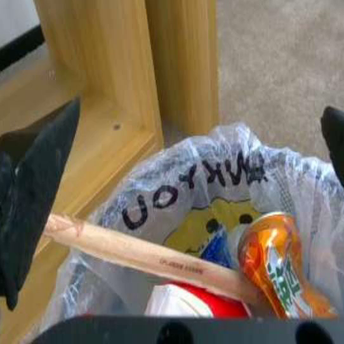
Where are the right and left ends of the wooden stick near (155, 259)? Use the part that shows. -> (265, 293) and (46, 225)
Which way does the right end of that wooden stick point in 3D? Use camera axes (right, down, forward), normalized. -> (0.93, 0.27, 0.24)
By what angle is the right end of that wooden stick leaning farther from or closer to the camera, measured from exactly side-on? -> farther by 16°
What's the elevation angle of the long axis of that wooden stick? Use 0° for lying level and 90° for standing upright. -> 30°
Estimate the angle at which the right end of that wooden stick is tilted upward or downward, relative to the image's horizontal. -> down by 17°
